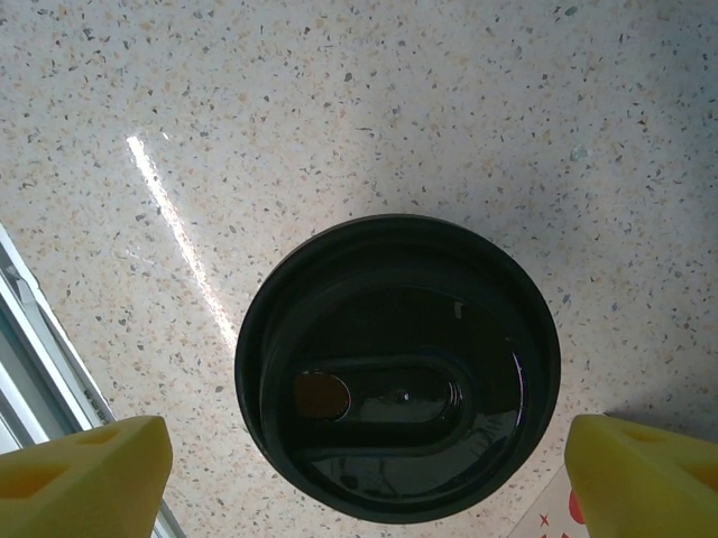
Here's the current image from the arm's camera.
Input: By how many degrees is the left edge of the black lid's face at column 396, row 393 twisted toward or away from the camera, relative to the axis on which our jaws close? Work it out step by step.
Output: Normal (right, down, forward): (-0.07, 0.22, -0.97)
Line between the fingertips: (1.00, -0.01, -0.01)
Result: 3 degrees away from the camera.
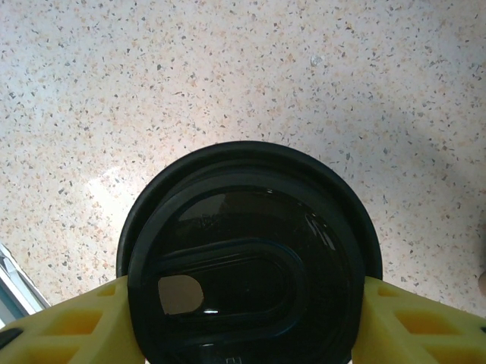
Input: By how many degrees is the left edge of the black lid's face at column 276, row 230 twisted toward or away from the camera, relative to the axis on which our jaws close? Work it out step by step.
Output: Normal (right, down, forward): (-0.10, 0.03, -0.99)
Line between the fingertips: (1.00, -0.01, -0.01)
Result: 5 degrees away from the camera.
